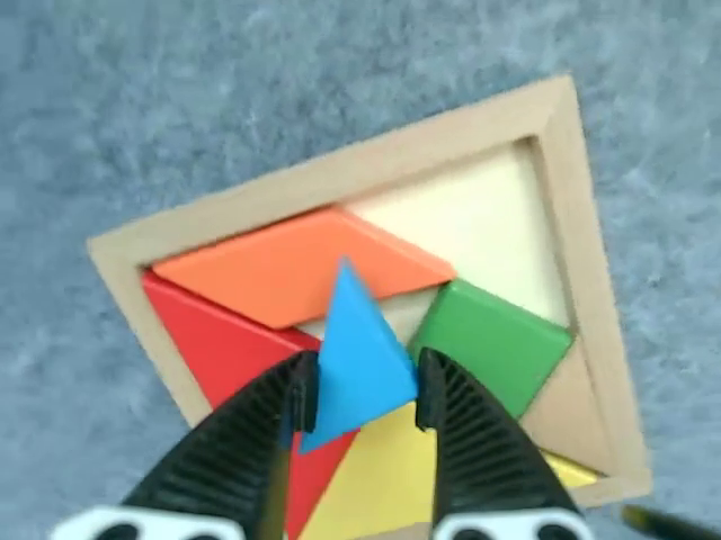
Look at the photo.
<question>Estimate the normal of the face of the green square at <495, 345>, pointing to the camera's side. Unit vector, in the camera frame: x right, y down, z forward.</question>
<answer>x=-0.08, y=0.38, z=-0.92</answer>
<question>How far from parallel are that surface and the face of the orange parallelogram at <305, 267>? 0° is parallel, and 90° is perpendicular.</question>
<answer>1°</answer>
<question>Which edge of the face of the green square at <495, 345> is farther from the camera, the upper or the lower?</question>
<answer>lower</answer>
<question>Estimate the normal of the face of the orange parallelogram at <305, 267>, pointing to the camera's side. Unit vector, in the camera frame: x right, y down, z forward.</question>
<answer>x=-0.08, y=0.39, z=-0.92</answer>
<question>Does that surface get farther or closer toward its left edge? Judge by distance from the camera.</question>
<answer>farther</answer>
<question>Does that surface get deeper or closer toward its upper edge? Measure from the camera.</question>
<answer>closer</answer>
